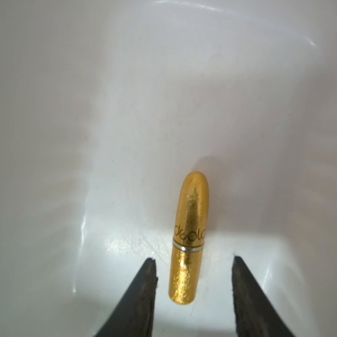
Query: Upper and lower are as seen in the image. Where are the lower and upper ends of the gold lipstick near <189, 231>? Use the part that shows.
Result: <181, 304> and <196, 171>
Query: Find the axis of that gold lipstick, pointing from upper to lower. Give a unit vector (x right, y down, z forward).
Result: x=-0.10, y=0.99, z=0.10
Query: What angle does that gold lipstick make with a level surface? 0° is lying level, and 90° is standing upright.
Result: 4 degrees.
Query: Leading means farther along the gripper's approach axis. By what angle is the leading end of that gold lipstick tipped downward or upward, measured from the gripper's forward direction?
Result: 65 degrees upward.
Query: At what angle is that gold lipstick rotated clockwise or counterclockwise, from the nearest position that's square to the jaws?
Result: 7 degrees clockwise.
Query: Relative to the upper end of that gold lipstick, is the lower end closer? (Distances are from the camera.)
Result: No.
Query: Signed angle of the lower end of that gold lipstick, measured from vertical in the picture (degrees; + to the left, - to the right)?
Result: 6
